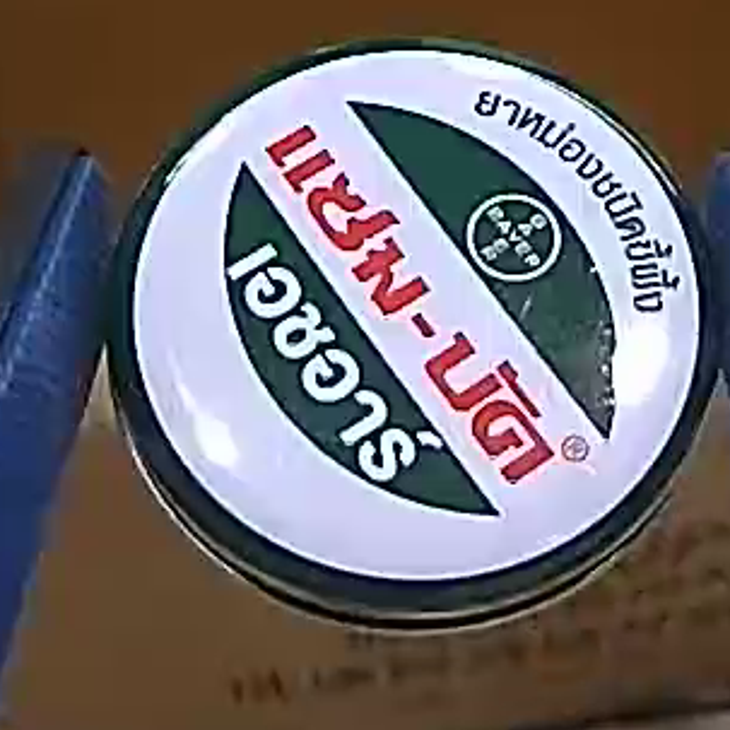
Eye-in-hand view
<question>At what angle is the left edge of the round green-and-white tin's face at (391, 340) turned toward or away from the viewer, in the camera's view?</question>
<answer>Toward the viewer by 3 degrees</answer>
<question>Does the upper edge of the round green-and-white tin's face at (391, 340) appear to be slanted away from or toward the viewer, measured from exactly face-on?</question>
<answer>Away from the viewer</answer>
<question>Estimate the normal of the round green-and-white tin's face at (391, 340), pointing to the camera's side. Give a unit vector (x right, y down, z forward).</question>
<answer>[0.04, -0.24, -0.97]</answer>
